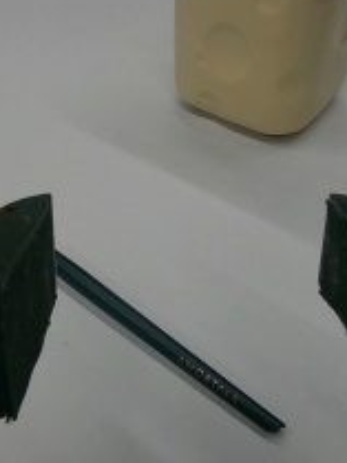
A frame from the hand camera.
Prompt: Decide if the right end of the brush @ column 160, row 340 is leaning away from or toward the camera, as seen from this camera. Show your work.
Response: Ends: right column 280, row 432; left column 51, row 258
Axis, left to right (right, down, forward): x=0.78, y=0.47, z=-0.41
Result: toward

